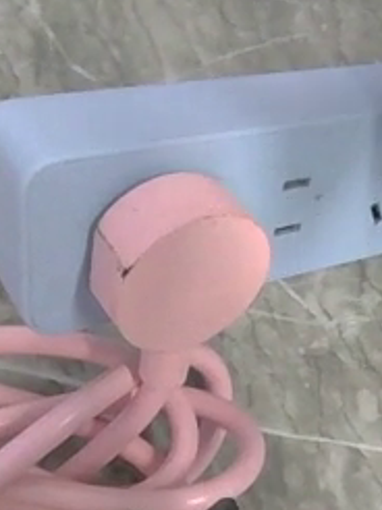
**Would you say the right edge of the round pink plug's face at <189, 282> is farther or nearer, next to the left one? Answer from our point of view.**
Farther

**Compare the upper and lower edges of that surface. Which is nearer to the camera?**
The upper edge

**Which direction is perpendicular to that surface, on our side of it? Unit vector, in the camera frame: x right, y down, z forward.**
x=0.43, y=0.50, z=-0.75

